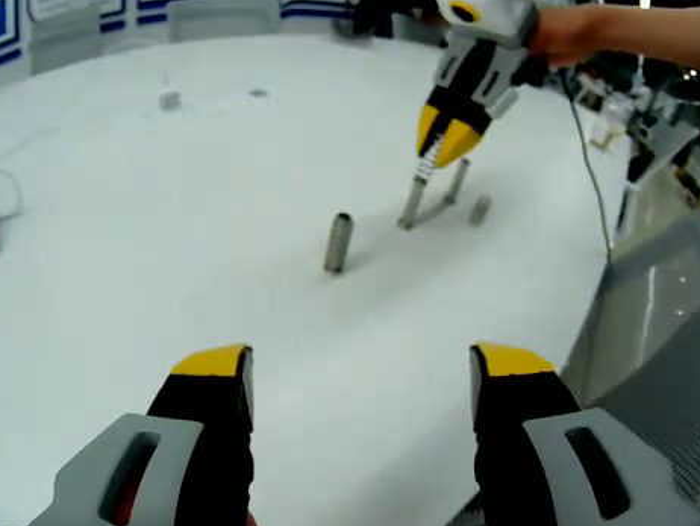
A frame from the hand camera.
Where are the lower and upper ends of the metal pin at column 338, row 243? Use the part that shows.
column 331, row 272 and column 345, row 213
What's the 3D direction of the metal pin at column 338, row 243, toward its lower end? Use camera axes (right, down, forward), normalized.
[-0.19, 0.67, 0.72]
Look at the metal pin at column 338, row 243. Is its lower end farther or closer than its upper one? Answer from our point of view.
Farther.
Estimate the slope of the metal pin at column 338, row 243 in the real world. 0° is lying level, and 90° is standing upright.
88°.
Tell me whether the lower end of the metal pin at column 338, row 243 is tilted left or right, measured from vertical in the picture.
Left.
